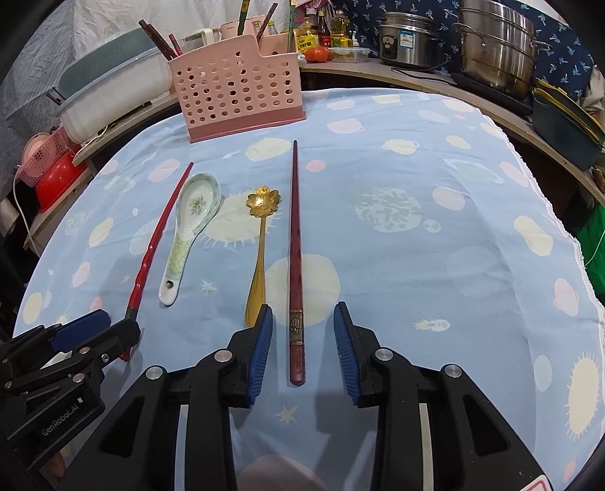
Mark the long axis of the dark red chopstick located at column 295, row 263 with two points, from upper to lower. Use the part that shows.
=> column 295, row 140 and column 297, row 385
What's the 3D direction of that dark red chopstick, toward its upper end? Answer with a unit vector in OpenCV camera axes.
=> x=-0.03, y=-0.76, z=0.65
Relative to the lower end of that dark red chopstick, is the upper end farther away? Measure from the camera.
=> Yes.
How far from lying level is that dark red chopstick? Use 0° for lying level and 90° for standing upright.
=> 1°.
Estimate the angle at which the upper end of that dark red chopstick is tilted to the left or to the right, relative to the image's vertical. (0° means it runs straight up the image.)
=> Left by 1°.
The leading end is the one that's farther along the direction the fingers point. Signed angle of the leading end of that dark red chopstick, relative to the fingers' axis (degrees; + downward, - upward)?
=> -37
